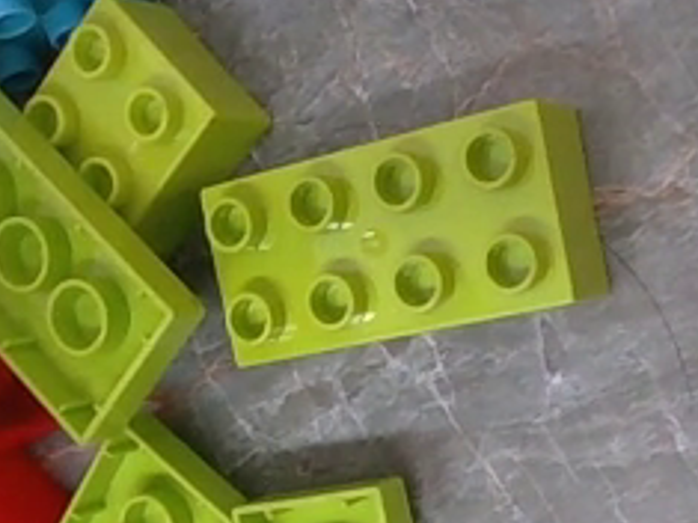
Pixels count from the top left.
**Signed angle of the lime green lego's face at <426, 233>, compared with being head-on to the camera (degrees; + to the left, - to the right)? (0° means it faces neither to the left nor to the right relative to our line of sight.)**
27

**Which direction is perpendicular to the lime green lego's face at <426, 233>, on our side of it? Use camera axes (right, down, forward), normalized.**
(-0.51, 0.02, -0.86)

